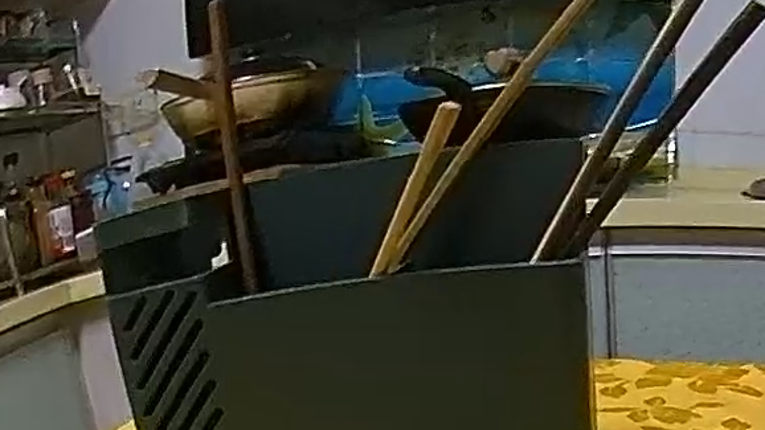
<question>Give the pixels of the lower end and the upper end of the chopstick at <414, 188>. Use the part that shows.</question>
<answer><375, 277> and <455, 101></answer>
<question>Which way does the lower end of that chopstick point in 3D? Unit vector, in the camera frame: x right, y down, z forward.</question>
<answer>x=-0.31, y=0.83, z=0.46</answer>
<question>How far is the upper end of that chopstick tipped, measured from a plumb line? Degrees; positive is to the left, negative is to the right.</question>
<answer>-28</answer>
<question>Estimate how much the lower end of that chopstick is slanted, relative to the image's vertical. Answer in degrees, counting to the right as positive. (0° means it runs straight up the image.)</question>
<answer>-24</answer>
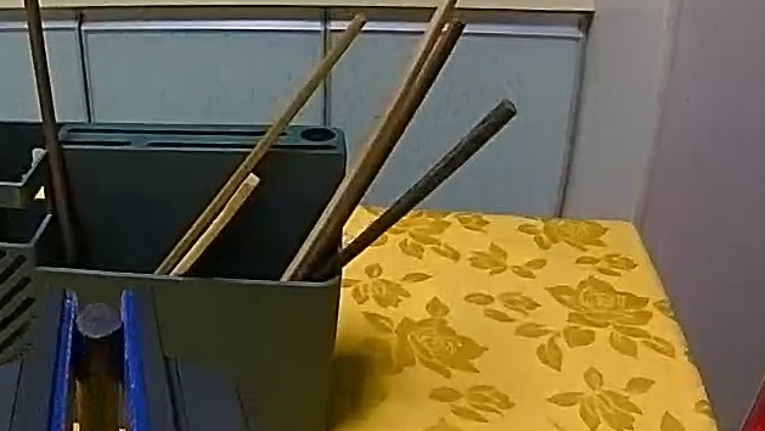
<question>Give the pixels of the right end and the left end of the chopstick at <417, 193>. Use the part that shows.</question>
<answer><513, 103> and <317, 279></answer>
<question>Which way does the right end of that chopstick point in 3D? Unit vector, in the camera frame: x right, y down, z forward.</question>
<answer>x=0.63, y=-0.55, z=-0.55</answer>
